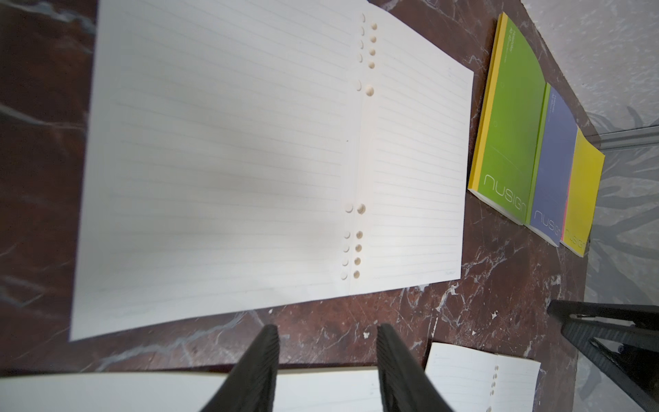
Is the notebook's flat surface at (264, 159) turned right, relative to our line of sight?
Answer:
Yes
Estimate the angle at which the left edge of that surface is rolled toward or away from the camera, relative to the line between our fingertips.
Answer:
Toward the camera by 30°
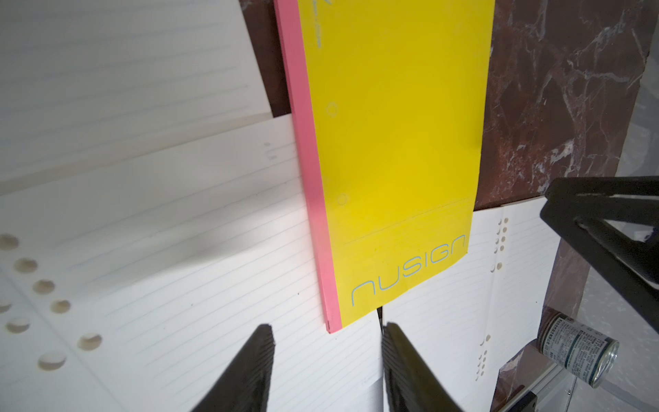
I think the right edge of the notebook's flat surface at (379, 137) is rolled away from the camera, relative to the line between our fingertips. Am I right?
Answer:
Yes
